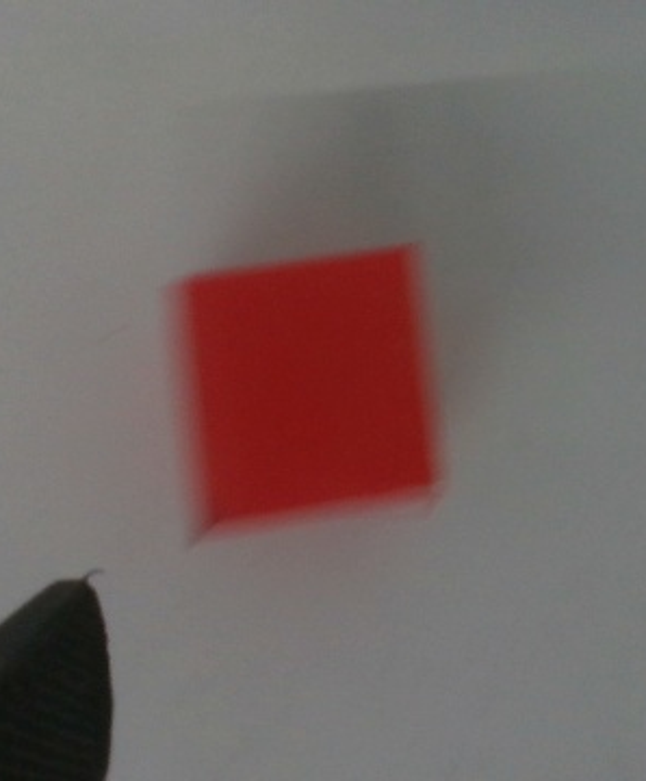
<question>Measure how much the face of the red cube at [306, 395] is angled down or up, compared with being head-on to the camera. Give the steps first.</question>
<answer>Normal (right, down, forward): (0.05, -0.02, -1.00)
Result: up by 1 deg</answer>
